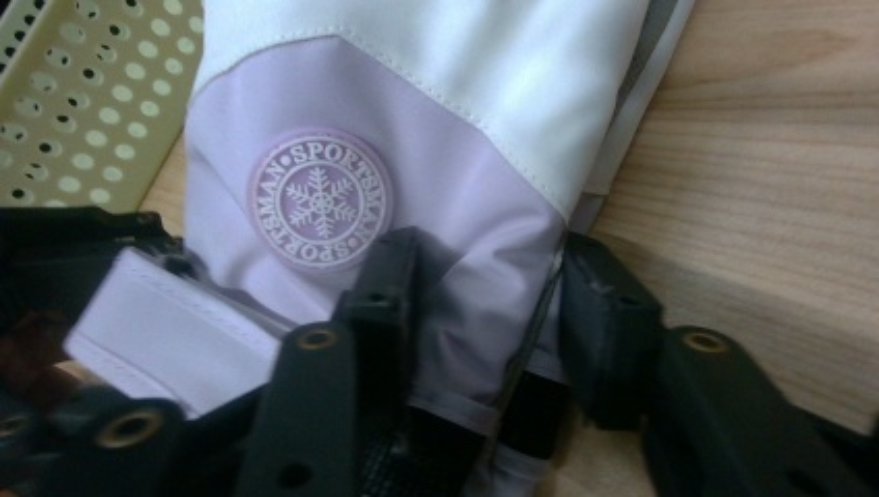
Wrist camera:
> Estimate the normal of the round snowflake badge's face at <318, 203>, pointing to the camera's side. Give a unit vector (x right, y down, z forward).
[0.03, 0.19, -0.98]
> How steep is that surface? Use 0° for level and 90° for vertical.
47 degrees
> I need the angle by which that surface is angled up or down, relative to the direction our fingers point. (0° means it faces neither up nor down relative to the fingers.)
up by 7 degrees
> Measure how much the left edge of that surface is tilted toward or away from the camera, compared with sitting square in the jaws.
toward the camera by 1 degree
